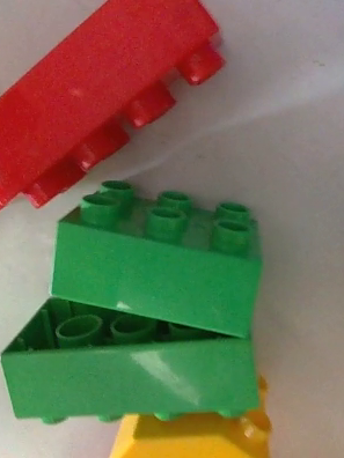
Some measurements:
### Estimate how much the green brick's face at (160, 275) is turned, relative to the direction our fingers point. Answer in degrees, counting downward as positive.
-14

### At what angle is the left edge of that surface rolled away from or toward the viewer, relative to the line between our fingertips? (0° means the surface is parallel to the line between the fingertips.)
Away by 7 degrees.

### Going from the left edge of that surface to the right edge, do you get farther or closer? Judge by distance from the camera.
Closer.

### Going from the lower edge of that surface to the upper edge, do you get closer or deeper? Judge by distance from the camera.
Closer.

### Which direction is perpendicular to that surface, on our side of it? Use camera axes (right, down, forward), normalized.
x=-0.14, y=0.31, z=-0.94

